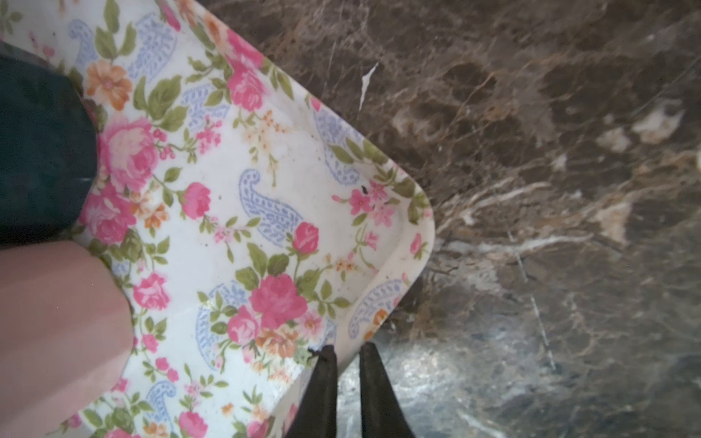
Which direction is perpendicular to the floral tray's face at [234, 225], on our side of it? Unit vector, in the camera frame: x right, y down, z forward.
[-0.13, 0.09, -0.99]
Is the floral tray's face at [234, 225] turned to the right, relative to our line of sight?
no
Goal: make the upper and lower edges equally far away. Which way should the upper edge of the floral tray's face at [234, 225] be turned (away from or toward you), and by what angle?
turn it away from me by 8°
